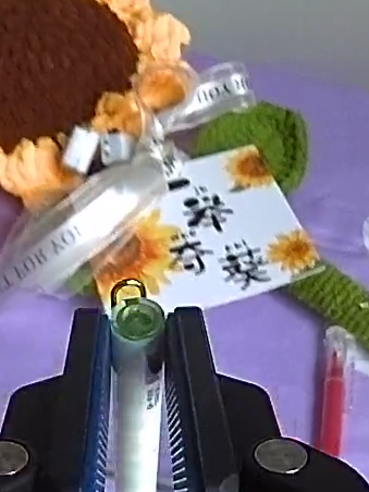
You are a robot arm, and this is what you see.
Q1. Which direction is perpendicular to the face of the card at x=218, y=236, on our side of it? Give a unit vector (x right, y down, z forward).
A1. x=0.03, y=-0.57, z=-0.82

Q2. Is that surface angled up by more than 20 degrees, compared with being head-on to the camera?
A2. yes

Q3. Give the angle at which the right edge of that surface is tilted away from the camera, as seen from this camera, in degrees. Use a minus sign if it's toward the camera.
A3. 5

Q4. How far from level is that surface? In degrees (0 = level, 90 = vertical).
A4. 9 degrees

